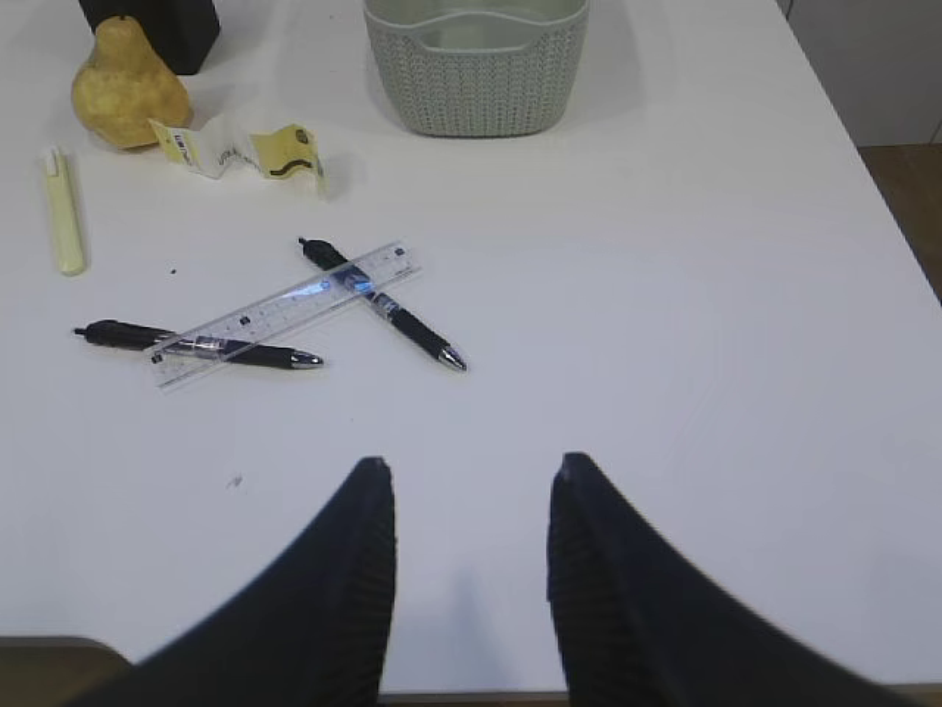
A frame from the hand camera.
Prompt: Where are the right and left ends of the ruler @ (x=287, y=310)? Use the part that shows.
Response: (x=411, y=252) and (x=151, y=373)

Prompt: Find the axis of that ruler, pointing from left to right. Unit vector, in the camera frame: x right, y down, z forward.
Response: x=0.84, y=-0.45, z=0.29

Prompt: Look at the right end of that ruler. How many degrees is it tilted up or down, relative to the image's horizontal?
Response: 25 degrees up

